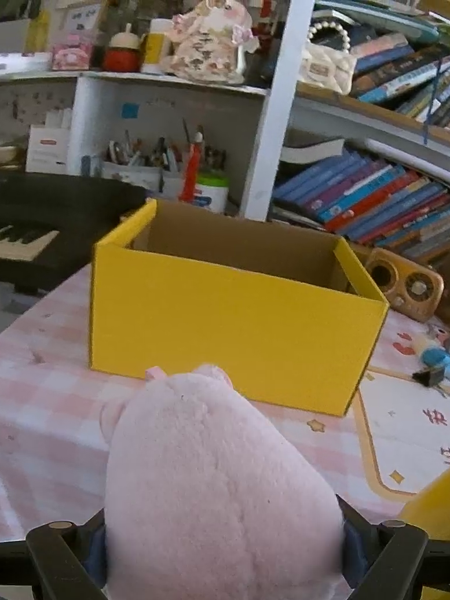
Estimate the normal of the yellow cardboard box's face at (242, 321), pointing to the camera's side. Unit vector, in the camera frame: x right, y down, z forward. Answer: [-0.07, 0.40, -0.91]
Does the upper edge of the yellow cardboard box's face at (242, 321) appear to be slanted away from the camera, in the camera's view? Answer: Nope.
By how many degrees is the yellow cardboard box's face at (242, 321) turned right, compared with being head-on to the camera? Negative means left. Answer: -2
